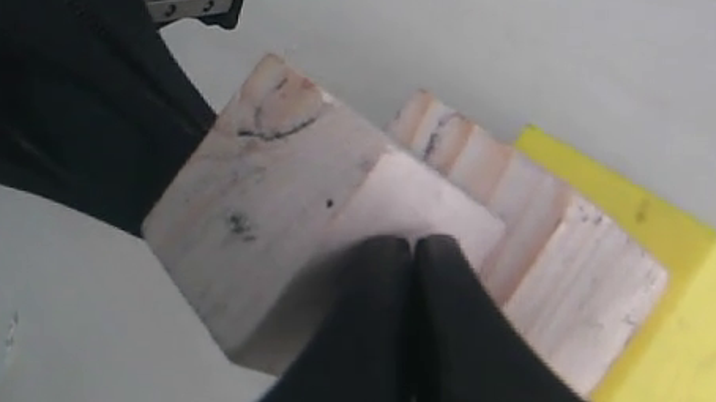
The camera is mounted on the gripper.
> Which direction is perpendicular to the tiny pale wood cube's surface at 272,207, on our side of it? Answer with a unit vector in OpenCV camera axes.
[-0.55, -0.28, -0.78]
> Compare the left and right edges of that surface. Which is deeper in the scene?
the left edge
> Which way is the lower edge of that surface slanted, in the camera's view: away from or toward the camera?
toward the camera
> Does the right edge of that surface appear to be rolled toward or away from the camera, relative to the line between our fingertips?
toward the camera
